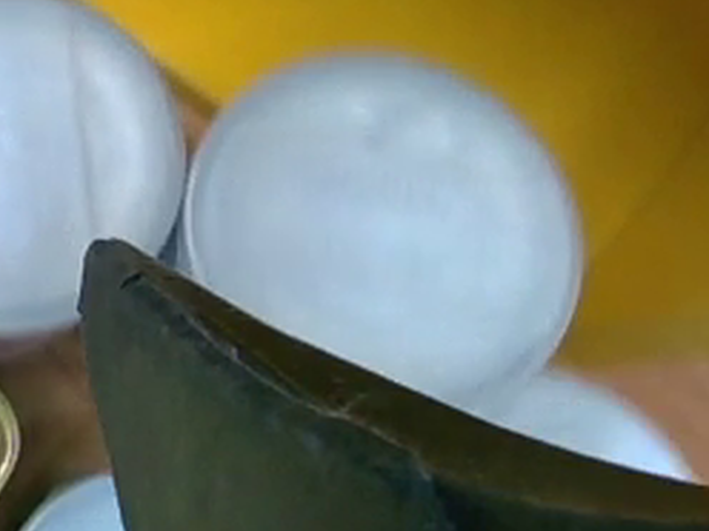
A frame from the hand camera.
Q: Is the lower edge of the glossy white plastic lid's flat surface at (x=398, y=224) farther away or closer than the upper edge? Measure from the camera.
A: closer
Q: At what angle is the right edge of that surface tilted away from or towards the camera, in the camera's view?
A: away by 20°
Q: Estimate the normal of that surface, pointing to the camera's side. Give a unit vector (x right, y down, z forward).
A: [0.31, -0.18, -0.93]
